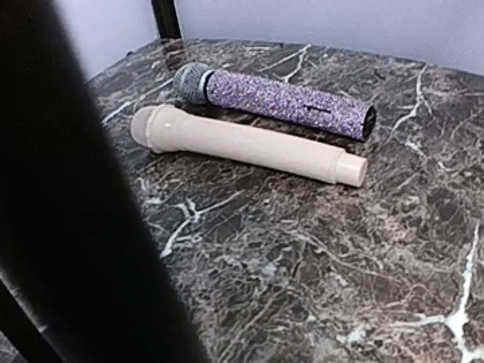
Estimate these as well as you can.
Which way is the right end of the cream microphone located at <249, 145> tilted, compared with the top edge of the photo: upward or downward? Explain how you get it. Ends: right <365, 174>; left <131, 122>
Result: Down
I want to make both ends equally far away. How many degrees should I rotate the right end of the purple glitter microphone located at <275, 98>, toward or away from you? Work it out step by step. Ends: right <374, 125>; left <174, 78>
Axis, left to right (right, down, forward): [0.81, 0.28, -0.51]
Result: Turn it 32 degrees away from me
